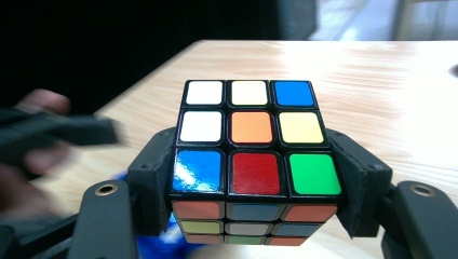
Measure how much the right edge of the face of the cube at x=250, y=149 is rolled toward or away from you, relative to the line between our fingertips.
0 degrees
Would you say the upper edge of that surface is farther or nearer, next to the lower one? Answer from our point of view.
Farther
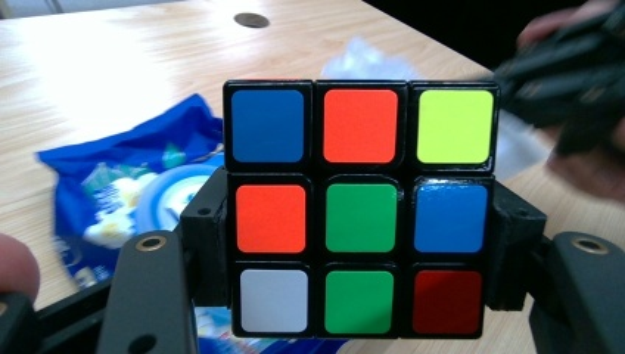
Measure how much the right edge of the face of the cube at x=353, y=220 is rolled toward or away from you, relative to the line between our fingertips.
Toward by 4 degrees
